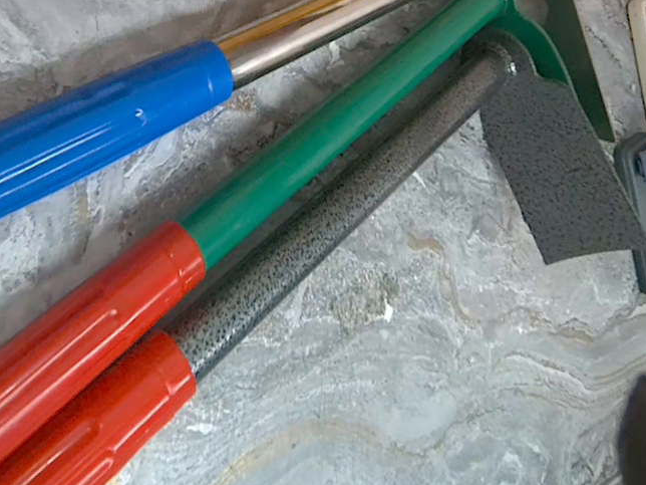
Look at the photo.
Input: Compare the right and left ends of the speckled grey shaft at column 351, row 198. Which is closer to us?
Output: Left.
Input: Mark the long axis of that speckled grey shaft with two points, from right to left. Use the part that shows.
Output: column 513, row 51 and column 181, row 353
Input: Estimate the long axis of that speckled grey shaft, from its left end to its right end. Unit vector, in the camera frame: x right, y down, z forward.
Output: (0.67, -0.56, 0.48)
